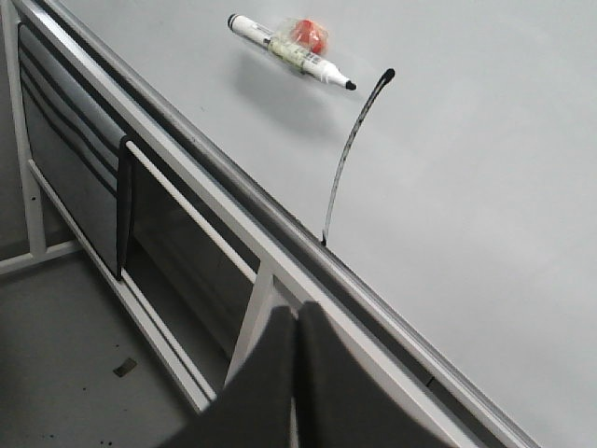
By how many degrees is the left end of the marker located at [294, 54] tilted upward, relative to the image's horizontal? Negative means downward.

29

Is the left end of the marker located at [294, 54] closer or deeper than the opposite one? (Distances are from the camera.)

Deeper

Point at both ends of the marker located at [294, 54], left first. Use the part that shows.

[228, 18] and [355, 89]

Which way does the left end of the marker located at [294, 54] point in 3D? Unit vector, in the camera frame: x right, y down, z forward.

(-0.67, -0.55, 0.50)

